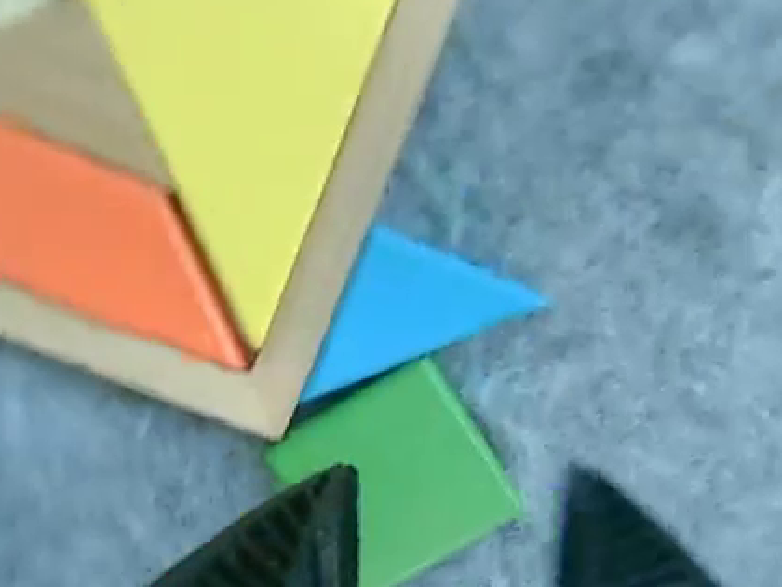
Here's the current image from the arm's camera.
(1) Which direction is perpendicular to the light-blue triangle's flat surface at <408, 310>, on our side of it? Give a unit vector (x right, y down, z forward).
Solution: (0.02, 0.11, -0.99)
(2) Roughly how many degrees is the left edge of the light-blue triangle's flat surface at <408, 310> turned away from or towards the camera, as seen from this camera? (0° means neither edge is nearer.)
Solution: 3° towards.
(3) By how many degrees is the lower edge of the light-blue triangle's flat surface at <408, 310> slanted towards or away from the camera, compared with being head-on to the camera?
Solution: 8° away.
